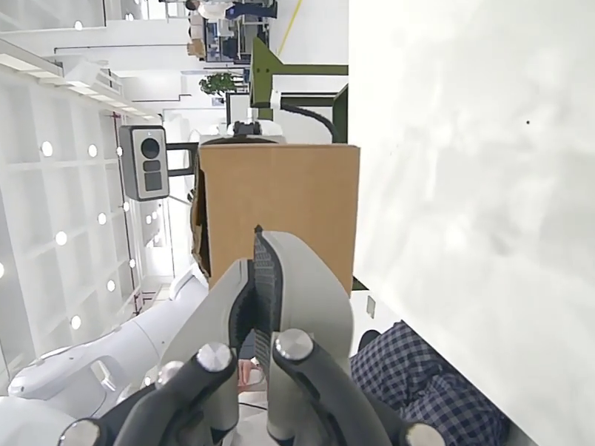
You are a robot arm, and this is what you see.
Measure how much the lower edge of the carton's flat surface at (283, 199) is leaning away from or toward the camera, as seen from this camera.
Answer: away from the camera by 8 deg
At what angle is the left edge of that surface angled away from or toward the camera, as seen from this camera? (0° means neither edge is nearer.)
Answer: away from the camera by 3 deg
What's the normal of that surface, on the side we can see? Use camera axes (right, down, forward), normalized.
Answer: [-0.02, 0.20, -0.98]
